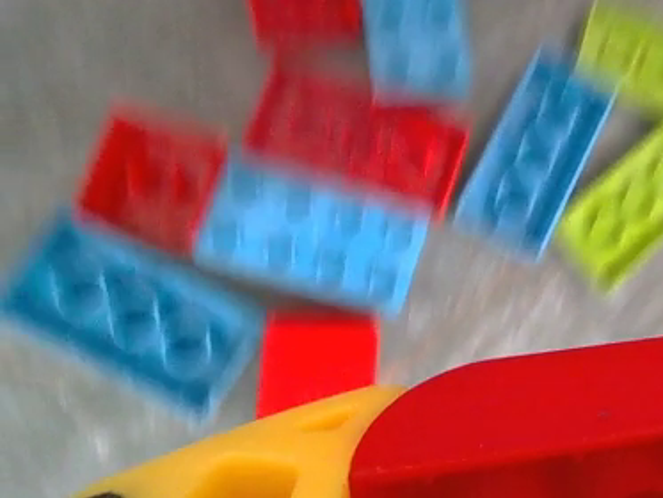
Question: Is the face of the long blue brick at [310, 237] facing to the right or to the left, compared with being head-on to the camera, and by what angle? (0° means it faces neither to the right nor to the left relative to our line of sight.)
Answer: 2° to the left

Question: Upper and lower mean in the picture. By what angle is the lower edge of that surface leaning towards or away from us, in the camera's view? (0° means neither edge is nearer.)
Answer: 0°

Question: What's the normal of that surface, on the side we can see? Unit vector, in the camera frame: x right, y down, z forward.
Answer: [-0.01, 0.02, -1.00]

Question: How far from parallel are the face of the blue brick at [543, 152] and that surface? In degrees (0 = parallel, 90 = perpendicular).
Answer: 2°

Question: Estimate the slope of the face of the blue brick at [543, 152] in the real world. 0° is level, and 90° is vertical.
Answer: 2°

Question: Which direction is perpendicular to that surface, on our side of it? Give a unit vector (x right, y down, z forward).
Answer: [-0.05, 0.00, -1.00]

